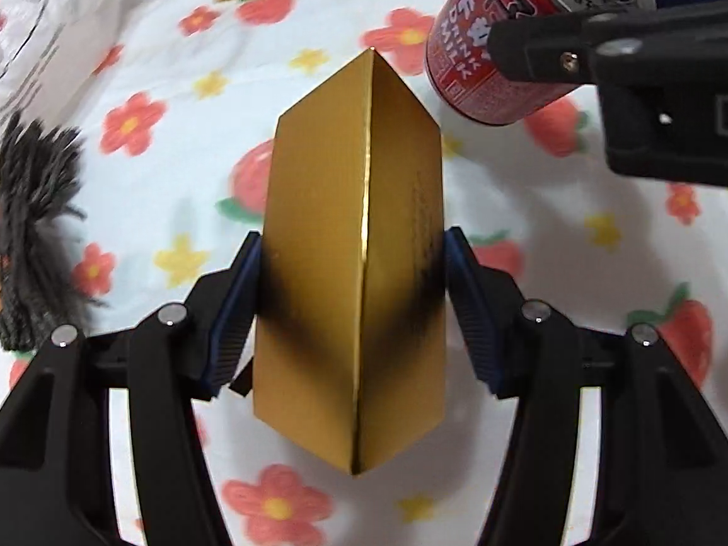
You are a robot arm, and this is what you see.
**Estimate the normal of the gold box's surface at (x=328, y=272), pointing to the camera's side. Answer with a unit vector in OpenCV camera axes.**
(-0.74, -0.09, -0.67)

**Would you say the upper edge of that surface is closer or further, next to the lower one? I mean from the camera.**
further

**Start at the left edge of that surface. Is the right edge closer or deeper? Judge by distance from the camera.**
closer

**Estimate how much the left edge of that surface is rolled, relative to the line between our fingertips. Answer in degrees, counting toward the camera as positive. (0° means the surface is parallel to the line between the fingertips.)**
-50

